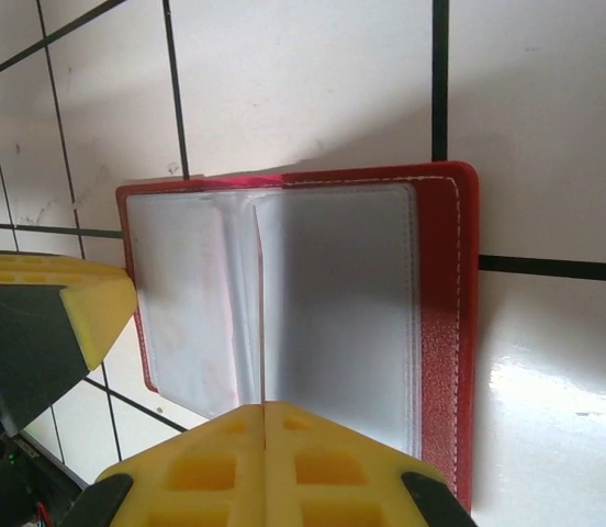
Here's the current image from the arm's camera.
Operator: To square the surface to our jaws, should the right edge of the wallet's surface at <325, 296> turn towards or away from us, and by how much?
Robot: Turn it 42 deg away from us.
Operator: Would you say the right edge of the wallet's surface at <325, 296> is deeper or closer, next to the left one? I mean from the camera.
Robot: Closer.
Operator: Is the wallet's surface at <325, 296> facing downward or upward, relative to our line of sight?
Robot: Downward.
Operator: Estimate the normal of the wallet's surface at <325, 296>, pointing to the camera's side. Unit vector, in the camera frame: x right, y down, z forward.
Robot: [-0.59, 0.21, -0.78]
